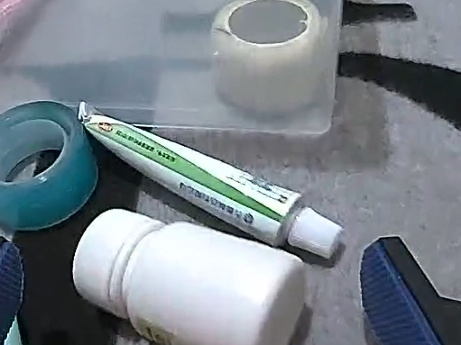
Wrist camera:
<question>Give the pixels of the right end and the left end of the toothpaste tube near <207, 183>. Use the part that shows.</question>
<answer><341, 249> and <75, 115></answer>
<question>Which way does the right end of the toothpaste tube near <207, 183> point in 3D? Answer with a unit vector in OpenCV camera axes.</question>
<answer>[0.85, 0.41, -0.34]</answer>
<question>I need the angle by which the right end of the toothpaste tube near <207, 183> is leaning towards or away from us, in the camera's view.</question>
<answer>23° towards</answer>
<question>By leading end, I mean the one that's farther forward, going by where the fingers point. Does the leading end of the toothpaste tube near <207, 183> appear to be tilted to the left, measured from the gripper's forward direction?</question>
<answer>yes</answer>
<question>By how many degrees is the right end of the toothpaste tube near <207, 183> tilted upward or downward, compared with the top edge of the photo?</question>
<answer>27° down</answer>
